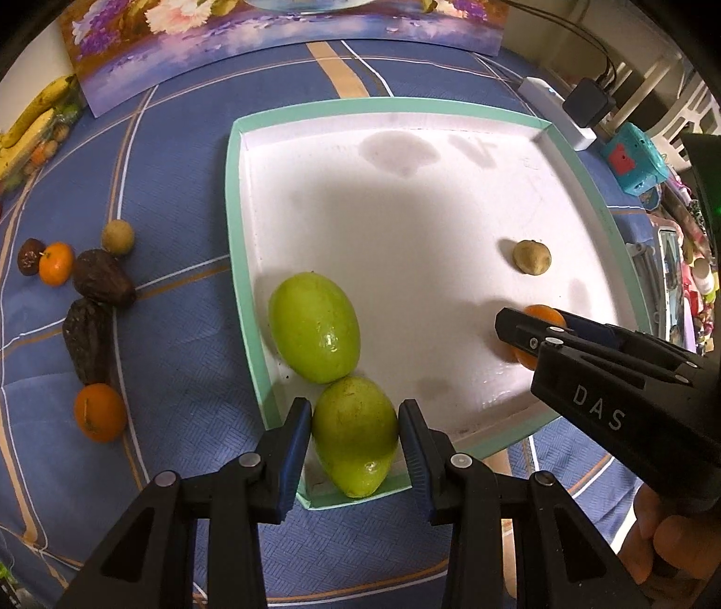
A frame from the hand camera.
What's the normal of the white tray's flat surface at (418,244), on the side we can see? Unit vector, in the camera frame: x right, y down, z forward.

x=0.11, y=-0.26, z=-0.96

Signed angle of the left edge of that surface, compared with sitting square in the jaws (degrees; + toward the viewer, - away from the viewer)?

4

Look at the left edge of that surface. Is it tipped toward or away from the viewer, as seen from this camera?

Toward

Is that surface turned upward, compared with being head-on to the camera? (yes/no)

Yes

